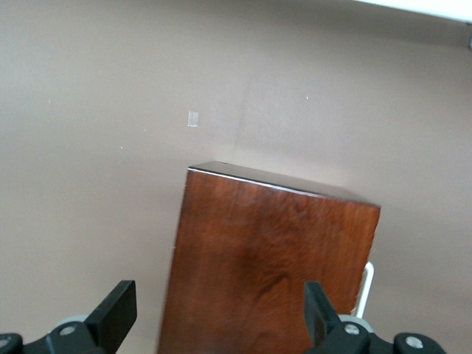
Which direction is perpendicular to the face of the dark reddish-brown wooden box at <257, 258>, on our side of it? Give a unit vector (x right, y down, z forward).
[-0.09, 0.08, -0.99]
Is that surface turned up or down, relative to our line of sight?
down
